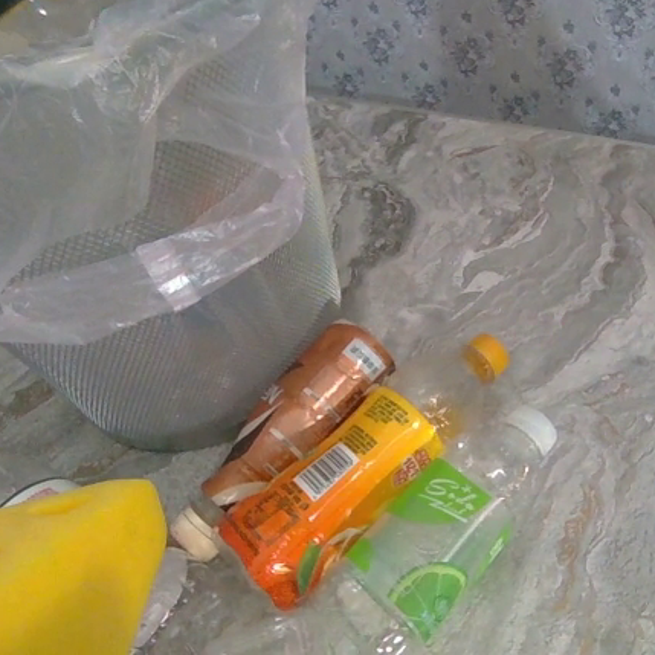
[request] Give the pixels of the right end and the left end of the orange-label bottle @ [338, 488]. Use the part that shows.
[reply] [418, 411] and [249, 574]
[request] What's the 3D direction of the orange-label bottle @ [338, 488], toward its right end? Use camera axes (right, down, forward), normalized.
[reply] (0.75, -0.60, 0.29)
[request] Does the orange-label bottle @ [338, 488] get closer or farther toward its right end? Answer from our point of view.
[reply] farther
